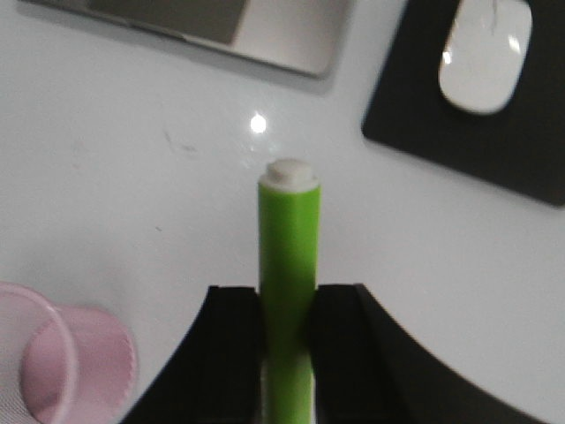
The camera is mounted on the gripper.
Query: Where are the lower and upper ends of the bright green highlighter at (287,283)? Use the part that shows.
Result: (287,423) and (287,159)
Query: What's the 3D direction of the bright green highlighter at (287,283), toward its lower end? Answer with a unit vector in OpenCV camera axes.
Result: (0.00, 0.91, 0.42)
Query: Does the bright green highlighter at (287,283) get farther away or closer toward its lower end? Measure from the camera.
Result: farther away
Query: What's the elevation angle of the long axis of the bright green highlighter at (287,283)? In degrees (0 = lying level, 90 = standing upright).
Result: 41°
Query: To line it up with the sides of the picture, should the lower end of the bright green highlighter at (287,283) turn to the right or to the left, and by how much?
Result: 0°
